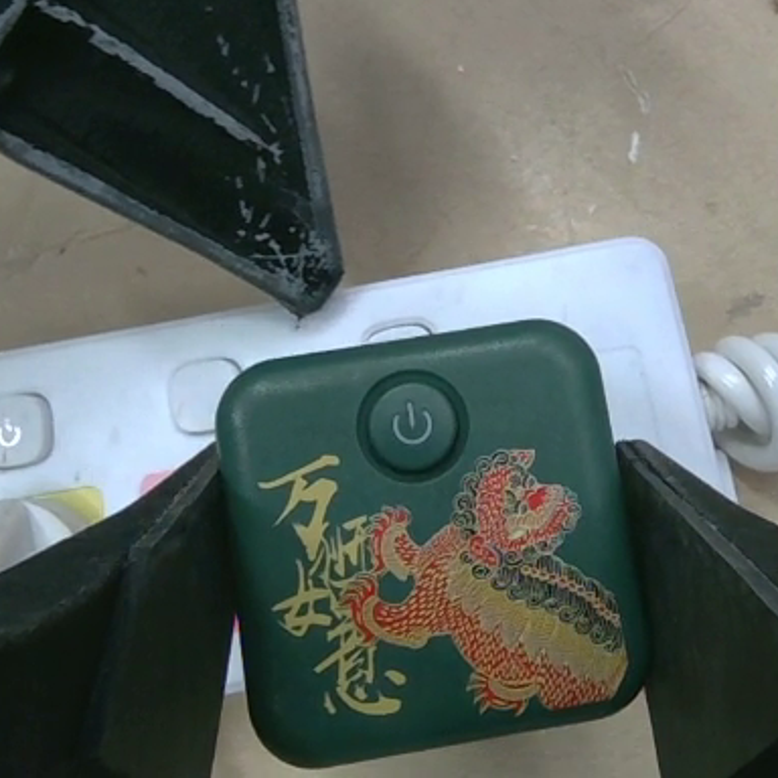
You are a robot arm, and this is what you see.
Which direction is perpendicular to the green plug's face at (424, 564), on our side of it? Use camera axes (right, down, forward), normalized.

x=-0.05, y=-0.06, z=-1.00

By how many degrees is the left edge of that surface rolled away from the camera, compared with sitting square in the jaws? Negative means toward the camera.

-1

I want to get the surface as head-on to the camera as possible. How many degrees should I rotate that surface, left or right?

0 deg

